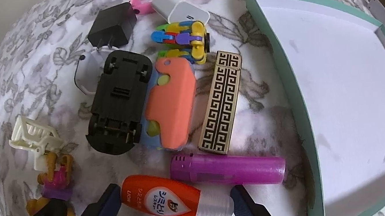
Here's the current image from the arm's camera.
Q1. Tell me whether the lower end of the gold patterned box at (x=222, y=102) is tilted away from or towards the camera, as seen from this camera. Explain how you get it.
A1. Ends: lower (x=212, y=153); upper (x=228, y=52)
Axis, upper to lower (right, down, forward): x=-0.20, y=0.92, z=-0.33
Result: towards the camera

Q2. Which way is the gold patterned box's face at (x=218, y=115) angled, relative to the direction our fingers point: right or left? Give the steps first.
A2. Normal (right, down, forward): x=-0.09, y=-0.36, z=-0.93
Fingers: x=-0.11, y=-0.09, z=0.99
Result: left

